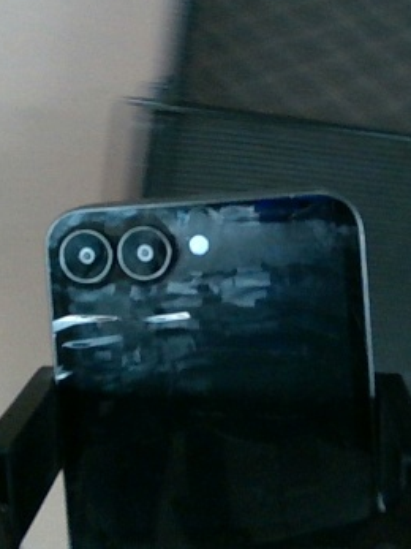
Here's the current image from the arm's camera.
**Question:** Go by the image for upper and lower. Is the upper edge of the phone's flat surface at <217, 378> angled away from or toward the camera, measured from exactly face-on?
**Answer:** Toward

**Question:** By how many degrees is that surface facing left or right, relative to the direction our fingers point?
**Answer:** 0°

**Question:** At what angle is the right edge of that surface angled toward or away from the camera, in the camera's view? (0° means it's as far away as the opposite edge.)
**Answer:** 4° toward

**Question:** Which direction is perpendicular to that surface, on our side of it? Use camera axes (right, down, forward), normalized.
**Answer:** x=-0.09, y=0.16, z=-0.98

